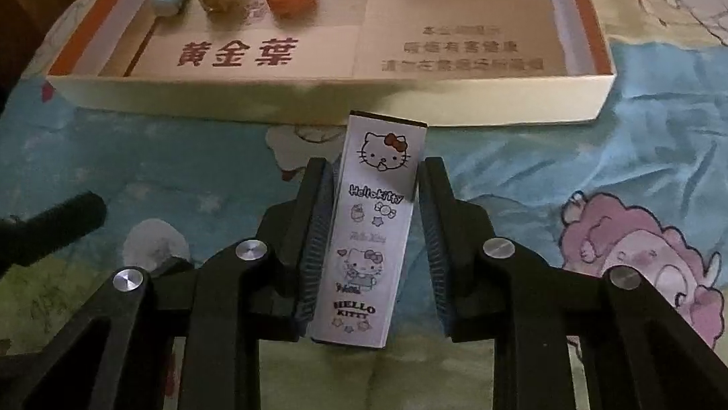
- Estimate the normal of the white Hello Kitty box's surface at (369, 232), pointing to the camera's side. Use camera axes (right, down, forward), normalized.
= (0.02, -0.03, -1.00)
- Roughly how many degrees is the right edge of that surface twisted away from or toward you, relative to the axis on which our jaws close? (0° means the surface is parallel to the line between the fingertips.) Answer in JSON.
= {"direction": "away", "degrees": 3}
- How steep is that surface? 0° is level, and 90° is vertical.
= 23 degrees.
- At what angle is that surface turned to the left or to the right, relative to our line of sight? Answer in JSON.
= {"direction": "right", "degrees": 2}
